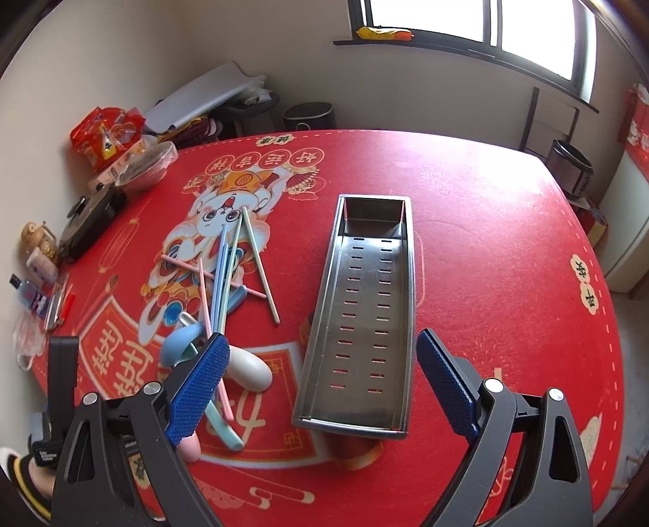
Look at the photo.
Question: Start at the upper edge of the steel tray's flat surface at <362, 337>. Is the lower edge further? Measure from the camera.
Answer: no

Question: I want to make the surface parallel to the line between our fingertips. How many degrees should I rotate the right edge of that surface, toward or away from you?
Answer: turn it away from me by 7°

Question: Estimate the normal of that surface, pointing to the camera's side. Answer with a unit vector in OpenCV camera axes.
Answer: (-0.11, -0.59, -0.80)

